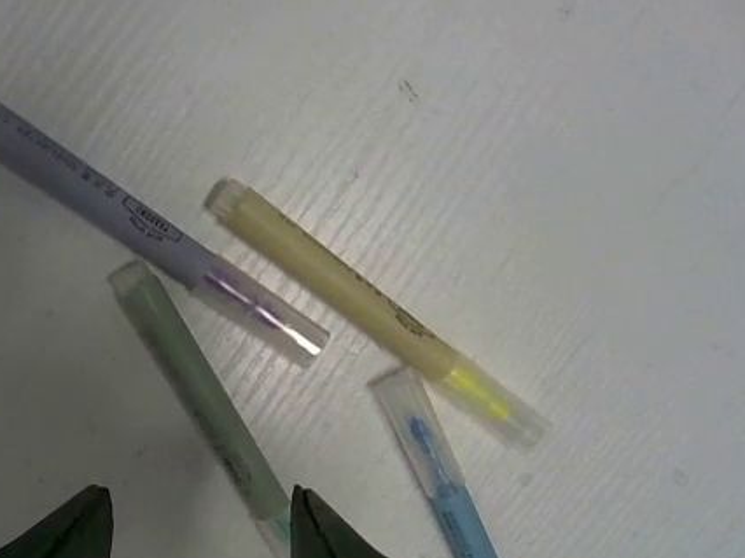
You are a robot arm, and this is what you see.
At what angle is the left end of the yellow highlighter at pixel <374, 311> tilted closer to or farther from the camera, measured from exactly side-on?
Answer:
closer by 19°
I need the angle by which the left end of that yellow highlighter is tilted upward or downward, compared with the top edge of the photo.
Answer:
up by 37°
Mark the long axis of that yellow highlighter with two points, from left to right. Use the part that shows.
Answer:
<213, 189> and <540, 439>
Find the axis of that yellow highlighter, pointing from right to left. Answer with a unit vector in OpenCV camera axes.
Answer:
(-0.76, -0.59, -0.28)
